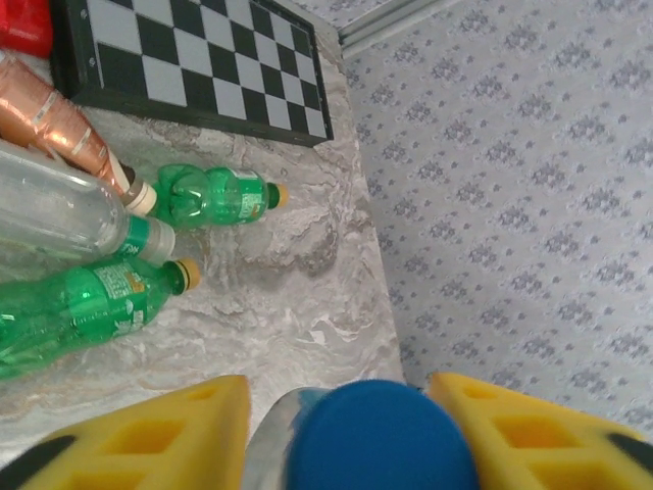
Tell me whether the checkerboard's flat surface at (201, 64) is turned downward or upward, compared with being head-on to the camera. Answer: Upward
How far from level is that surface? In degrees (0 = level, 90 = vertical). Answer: 0 deg
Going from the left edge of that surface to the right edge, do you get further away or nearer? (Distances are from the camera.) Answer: Further away
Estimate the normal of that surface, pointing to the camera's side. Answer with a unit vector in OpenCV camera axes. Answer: [0.80, -0.15, -0.58]
